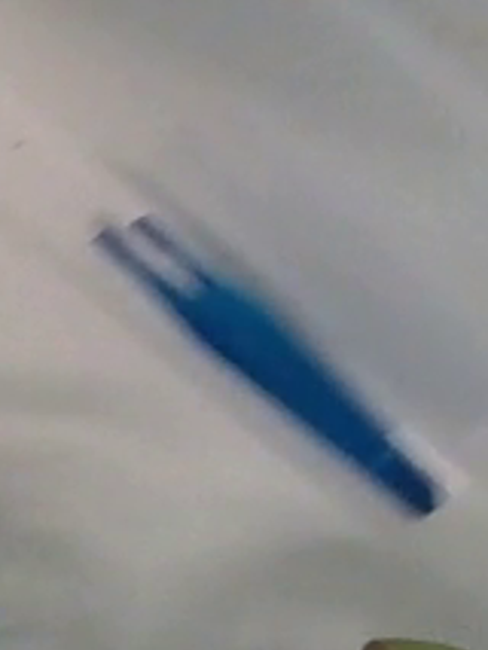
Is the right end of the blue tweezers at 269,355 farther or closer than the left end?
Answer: Farther
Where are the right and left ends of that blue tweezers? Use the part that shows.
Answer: 437,505 and 112,215
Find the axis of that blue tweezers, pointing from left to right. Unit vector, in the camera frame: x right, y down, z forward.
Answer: [0.73, 0.66, 0.19]
